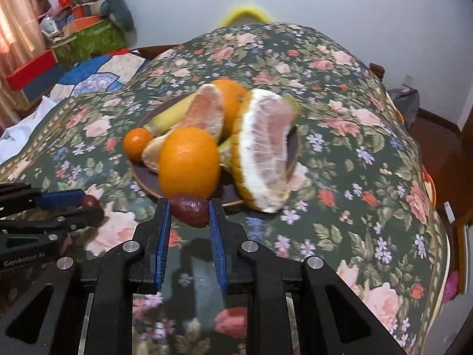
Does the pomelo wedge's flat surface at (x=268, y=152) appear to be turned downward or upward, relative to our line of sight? upward
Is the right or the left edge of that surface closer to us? the left edge
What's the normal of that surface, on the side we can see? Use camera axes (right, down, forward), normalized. x=0.54, y=-0.17, z=-0.82
